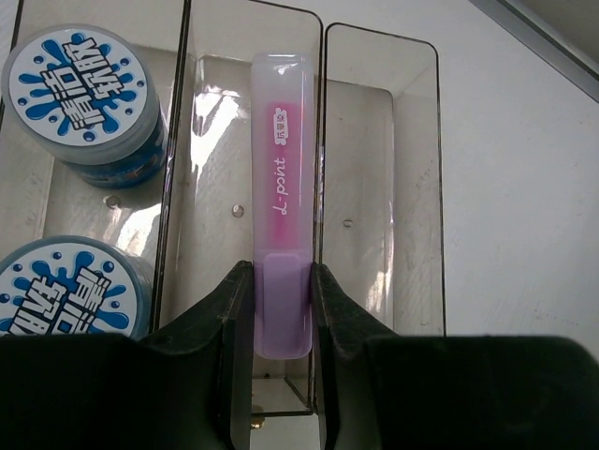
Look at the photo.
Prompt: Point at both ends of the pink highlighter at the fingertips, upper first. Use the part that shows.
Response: [281, 54] and [281, 358]

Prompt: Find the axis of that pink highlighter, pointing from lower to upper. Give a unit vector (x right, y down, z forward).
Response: [0.00, -1.00, -0.02]

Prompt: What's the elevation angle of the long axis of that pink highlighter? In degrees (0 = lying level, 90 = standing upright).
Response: 10 degrees.

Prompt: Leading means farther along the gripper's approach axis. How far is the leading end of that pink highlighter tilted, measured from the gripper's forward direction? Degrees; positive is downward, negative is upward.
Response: -41

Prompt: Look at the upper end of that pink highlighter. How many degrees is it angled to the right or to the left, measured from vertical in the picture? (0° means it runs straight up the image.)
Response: 0 degrees.

